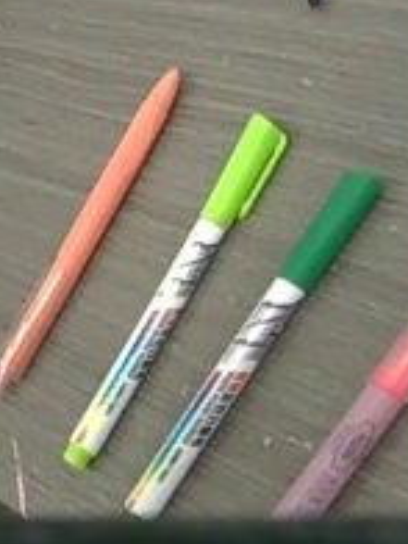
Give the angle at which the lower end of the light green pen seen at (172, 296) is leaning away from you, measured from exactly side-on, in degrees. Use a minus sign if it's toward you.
0
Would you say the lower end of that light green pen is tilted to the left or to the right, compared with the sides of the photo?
left
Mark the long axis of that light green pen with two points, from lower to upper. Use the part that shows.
(71, 465) and (276, 122)
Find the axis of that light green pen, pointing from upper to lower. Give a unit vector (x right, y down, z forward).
(-0.49, 0.87, -0.03)
